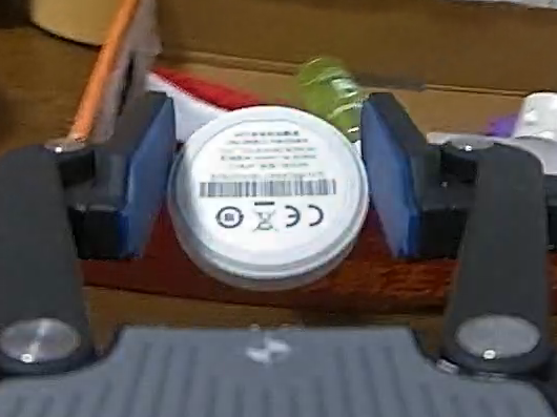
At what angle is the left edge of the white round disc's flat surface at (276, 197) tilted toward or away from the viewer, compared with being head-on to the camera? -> 3° toward
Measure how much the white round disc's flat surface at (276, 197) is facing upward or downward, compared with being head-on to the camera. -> 23° up
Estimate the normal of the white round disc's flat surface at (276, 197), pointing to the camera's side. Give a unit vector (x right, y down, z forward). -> (0.05, -0.38, -0.92)
